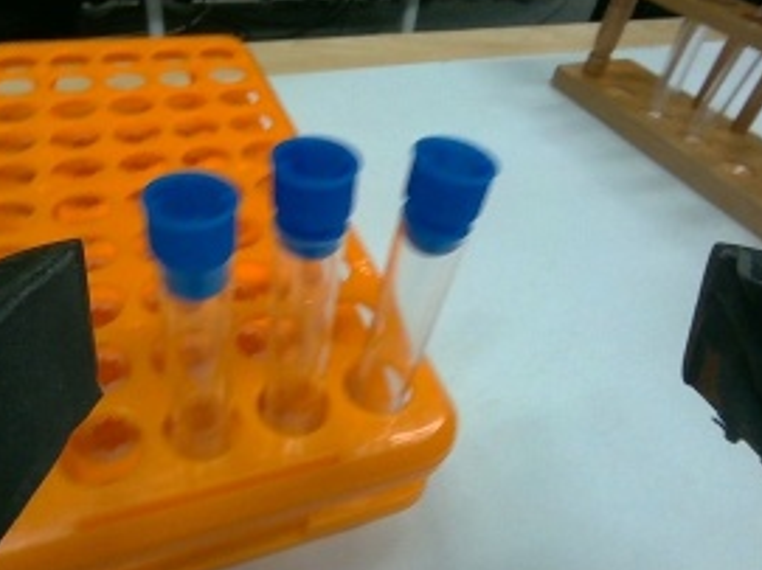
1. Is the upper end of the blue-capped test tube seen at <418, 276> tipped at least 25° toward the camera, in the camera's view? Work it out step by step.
Ends: upper <463, 141>; lower <373, 411>
Axis, lower to upper (right, down, forward): (0.20, -0.70, -0.69)
Result: yes
